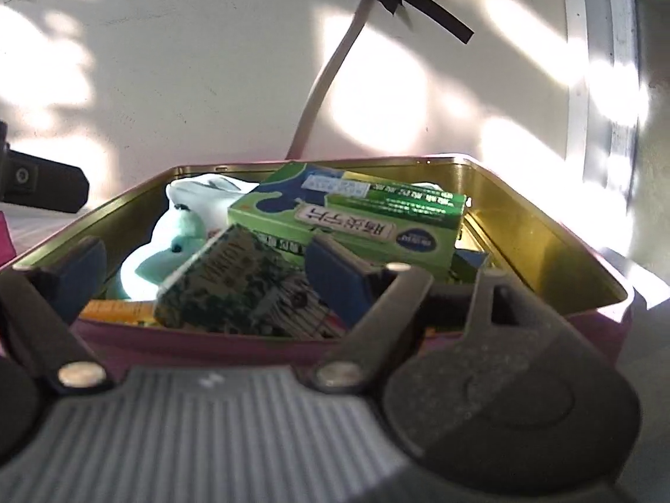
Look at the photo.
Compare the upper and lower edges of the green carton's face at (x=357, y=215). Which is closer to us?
the lower edge
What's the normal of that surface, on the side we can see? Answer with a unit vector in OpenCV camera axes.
[0.06, -0.82, -0.57]
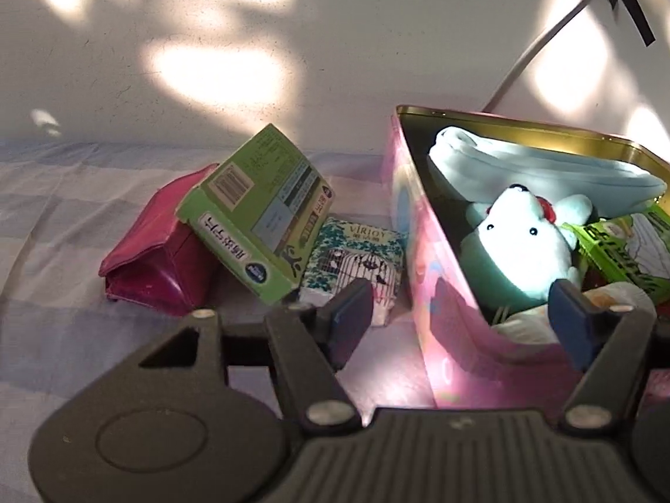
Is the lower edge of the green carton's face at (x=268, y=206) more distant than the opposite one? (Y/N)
N
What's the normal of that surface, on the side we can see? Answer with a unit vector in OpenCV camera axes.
[0.72, -0.50, -0.48]
